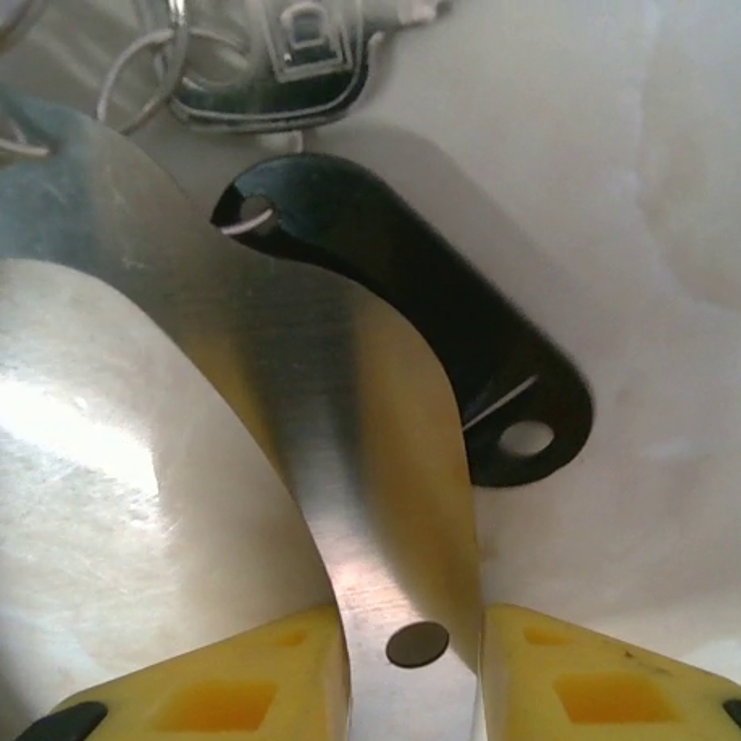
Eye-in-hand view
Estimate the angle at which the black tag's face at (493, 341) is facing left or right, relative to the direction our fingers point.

right by 10 degrees

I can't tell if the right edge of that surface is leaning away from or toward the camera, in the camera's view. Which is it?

away

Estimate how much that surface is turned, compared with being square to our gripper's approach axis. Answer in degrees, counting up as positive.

-1

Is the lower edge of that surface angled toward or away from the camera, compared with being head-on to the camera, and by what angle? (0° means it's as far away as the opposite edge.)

away by 23 degrees

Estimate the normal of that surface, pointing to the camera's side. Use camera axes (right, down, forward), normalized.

[0.12, 0.41, -0.90]

